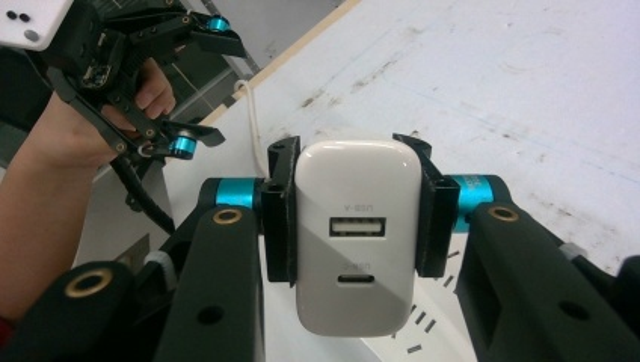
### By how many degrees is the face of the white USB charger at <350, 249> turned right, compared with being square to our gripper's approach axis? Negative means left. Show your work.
Normal (right, down, forward): [-0.03, 0.24, -0.97]
Fingers: [-0.01, -0.31, 0.95]
Result: -2

